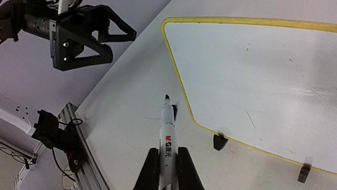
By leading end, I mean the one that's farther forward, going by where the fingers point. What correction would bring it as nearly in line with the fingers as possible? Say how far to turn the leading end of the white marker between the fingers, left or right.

0 degrees.

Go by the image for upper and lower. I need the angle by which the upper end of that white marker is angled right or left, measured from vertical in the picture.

0 degrees.

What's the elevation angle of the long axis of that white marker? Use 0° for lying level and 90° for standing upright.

19 degrees.

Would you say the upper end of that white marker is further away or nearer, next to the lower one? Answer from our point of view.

Further away.

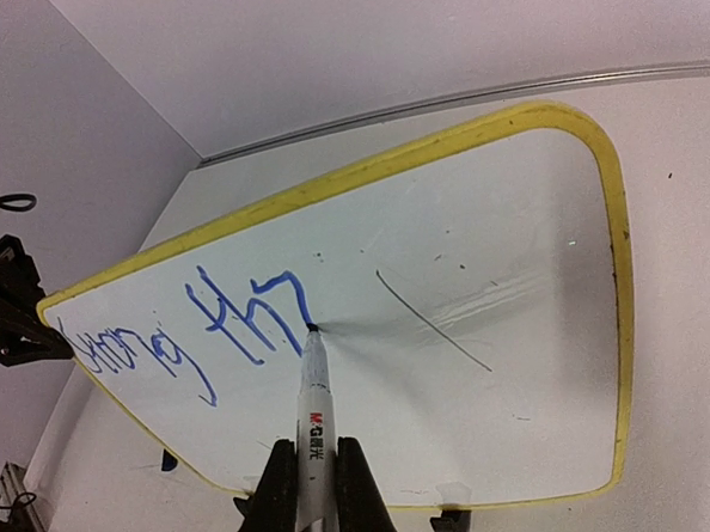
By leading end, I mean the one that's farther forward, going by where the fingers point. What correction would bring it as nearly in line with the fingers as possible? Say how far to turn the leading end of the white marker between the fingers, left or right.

Turn it 1 degree right.

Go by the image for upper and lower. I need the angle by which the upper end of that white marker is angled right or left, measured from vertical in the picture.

1 degree left.

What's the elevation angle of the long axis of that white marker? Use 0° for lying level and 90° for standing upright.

24 degrees.

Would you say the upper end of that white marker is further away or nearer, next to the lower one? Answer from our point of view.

Further away.

